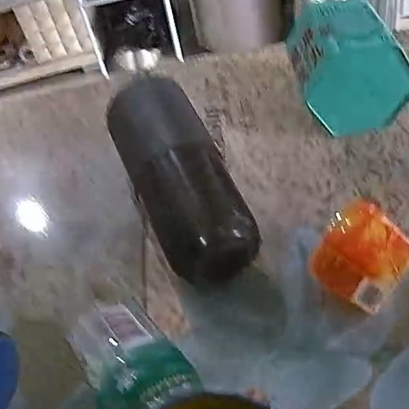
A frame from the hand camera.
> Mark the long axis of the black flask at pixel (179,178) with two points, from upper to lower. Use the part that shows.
(130,73) and (230,282)
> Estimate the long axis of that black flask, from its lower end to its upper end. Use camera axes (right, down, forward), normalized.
x=-0.39, y=-0.78, z=0.49
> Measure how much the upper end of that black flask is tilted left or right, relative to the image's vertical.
26° left.
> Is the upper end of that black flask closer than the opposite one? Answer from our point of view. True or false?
False.
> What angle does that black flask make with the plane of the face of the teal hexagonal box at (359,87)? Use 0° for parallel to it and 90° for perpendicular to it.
71°.
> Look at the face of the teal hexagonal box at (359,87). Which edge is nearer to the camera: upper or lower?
Upper.
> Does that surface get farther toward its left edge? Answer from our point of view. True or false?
False.
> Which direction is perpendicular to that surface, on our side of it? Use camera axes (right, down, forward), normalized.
x=0.10, y=0.76, z=-0.64
